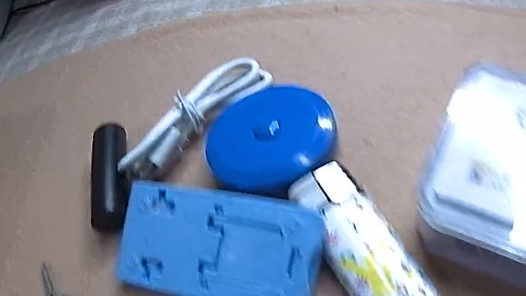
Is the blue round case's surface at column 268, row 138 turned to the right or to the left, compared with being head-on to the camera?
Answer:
Left.
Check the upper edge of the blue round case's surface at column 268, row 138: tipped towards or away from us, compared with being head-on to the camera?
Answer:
Away.
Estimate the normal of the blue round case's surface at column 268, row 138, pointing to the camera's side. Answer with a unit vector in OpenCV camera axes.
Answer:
x=-0.27, y=-0.60, z=-0.76
